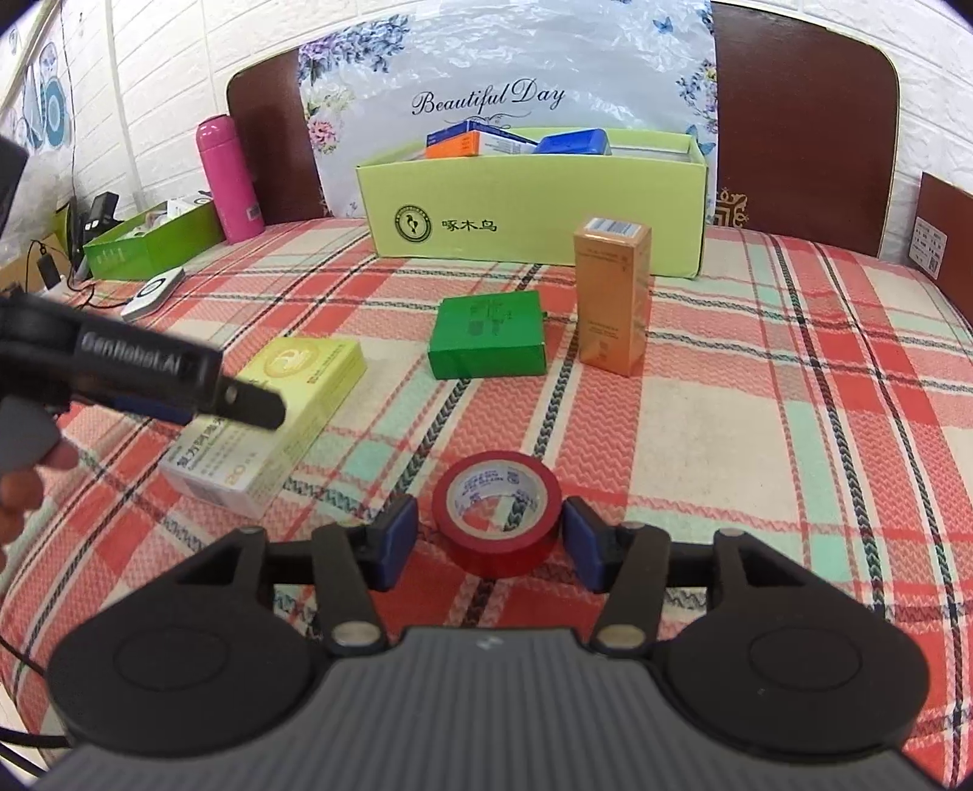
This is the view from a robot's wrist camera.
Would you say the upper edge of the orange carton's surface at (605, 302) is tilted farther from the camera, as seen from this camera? No.
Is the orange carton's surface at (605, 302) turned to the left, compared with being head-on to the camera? Yes.
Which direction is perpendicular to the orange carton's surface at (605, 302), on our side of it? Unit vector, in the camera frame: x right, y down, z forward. [-0.52, 0.67, -0.53]
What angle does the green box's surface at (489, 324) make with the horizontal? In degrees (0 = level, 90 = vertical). 1 degree.
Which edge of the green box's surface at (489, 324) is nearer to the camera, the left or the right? The right edge.
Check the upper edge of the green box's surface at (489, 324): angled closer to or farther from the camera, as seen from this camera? Farther from the camera.
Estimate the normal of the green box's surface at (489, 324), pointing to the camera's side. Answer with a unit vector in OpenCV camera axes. [-0.10, -0.74, -0.66]
